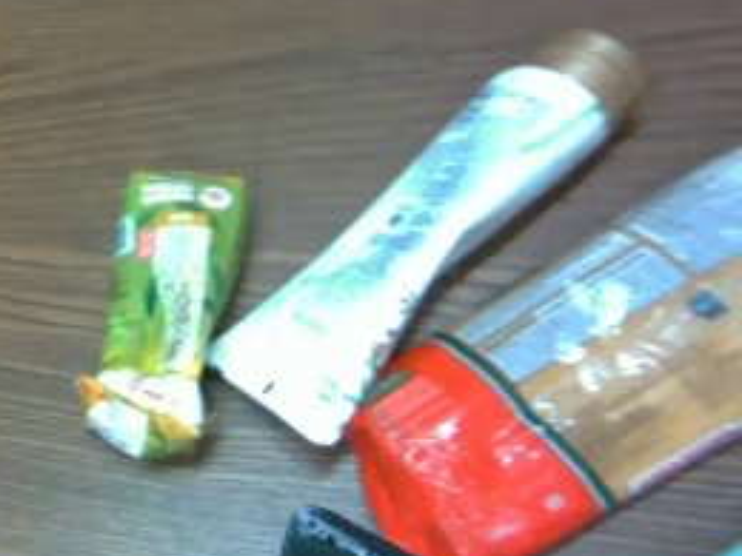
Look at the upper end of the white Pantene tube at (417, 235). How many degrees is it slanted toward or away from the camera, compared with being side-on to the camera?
17° away
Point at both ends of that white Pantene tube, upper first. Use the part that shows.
(611, 39) and (253, 401)
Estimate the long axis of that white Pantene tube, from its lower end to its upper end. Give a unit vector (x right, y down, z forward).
x=0.63, y=-0.74, z=0.23
